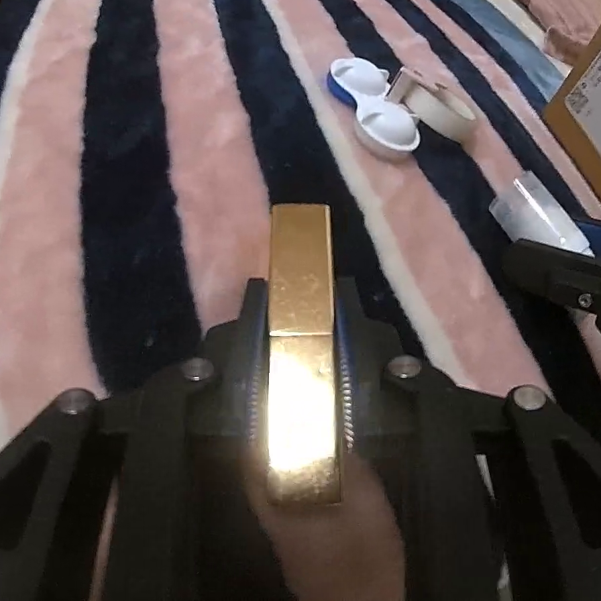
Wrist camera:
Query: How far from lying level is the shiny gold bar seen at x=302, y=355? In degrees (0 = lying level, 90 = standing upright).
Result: 3 degrees
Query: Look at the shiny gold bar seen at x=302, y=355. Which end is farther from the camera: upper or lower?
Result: the upper end
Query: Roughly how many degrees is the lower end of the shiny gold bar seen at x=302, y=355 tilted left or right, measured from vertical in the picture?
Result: 0 degrees
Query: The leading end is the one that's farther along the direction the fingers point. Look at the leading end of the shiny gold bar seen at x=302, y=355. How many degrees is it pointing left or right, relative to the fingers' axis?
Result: 0 degrees
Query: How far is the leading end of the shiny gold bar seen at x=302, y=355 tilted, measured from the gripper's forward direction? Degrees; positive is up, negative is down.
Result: 32
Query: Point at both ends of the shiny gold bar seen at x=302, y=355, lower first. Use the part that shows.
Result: x=303, y=503 and x=301, y=204
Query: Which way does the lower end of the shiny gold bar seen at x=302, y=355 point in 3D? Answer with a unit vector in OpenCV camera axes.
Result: x=0.00, y=0.89, z=-0.45
